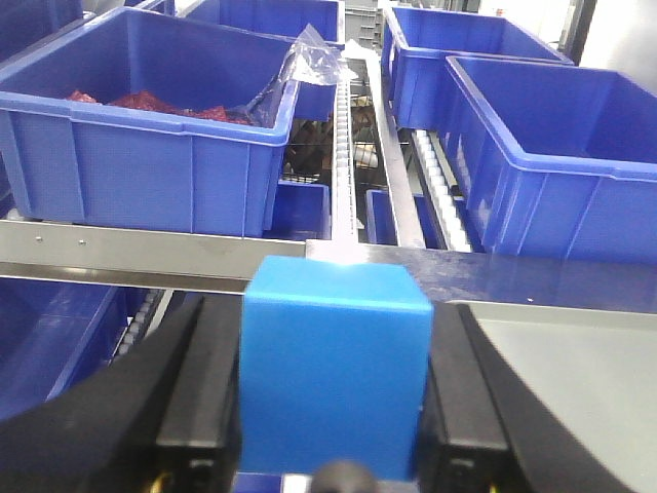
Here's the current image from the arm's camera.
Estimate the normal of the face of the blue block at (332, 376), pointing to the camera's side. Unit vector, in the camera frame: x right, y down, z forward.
[0.02, 0.48, -0.88]
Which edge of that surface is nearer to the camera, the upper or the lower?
the upper edge
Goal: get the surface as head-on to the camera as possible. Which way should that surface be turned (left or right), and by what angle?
turn it left by 2 degrees
